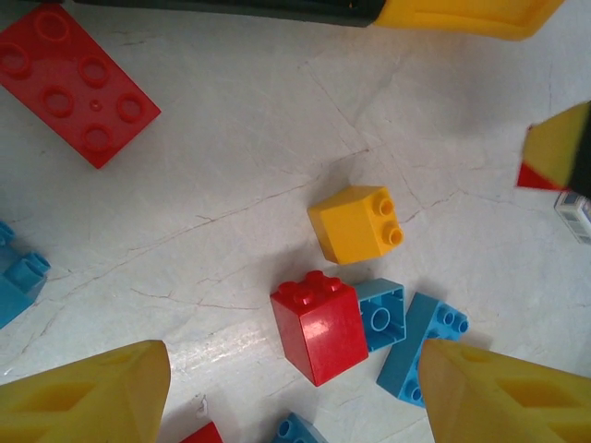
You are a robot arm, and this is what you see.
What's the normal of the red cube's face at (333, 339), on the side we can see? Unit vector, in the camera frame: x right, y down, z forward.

[0.46, 0.11, -0.88]

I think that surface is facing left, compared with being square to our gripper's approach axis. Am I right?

no

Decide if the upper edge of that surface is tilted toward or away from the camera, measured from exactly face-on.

toward

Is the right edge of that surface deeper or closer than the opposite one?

deeper

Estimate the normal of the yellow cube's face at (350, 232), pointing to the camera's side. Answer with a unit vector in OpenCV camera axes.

[-0.31, 0.38, -0.87]

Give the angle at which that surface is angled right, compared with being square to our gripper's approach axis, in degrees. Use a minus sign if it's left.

-19

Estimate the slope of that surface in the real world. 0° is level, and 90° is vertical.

49°

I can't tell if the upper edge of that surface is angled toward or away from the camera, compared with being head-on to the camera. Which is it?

toward

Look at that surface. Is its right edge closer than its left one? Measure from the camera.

yes

